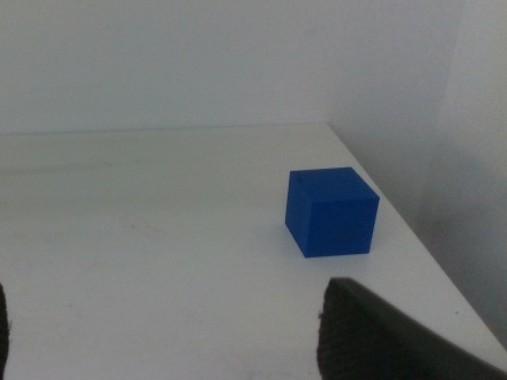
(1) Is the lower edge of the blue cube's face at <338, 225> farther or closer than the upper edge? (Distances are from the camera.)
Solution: farther
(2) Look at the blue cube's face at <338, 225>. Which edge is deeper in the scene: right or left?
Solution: the right edge
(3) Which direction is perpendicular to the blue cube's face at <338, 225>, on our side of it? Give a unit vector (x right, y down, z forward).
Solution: [0.24, 0.49, -0.83]
